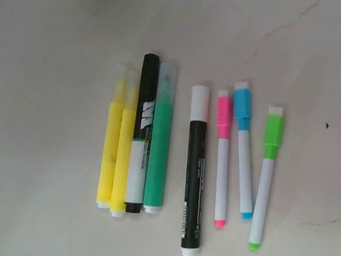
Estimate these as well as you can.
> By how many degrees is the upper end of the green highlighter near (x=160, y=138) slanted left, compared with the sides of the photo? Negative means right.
-7
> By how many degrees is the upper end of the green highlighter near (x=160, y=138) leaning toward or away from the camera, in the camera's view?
10 degrees away
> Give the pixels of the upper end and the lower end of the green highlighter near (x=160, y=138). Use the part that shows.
(x=169, y=63) and (x=151, y=213)
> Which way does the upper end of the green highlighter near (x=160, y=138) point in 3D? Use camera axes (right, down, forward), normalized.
(0.12, -0.97, 0.20)
